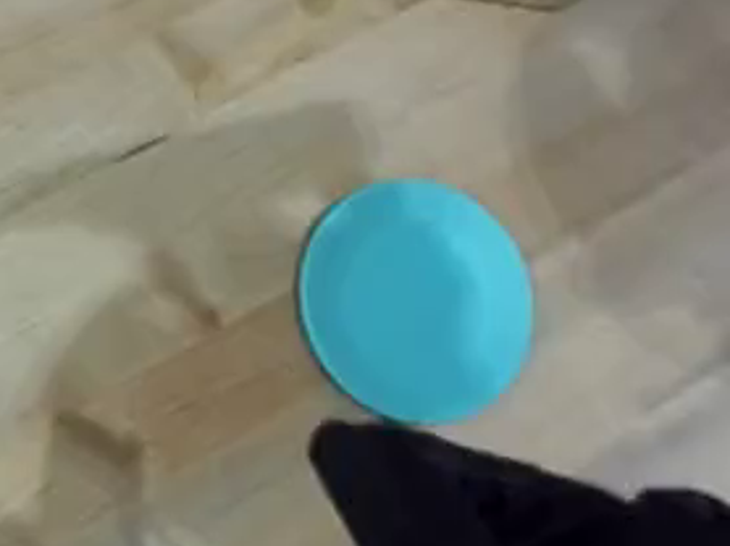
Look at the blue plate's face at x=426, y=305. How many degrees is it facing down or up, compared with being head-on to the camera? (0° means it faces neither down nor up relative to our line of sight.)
13° up
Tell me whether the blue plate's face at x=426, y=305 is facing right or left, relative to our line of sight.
Right
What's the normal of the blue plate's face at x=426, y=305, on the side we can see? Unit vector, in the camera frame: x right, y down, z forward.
[0.53, -0.21, -0.82]
